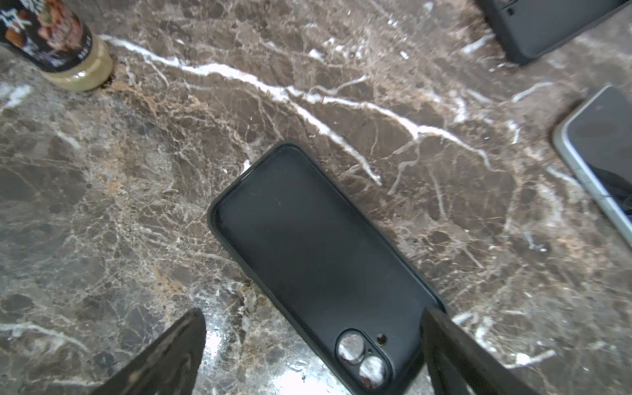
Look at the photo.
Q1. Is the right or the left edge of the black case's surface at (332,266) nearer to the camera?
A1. Left

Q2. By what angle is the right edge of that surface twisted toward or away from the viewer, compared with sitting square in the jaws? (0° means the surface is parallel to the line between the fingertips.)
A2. 4 deg away

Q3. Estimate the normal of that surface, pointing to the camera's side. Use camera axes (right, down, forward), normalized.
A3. x=0.10, y=-0.15, z=-0.98

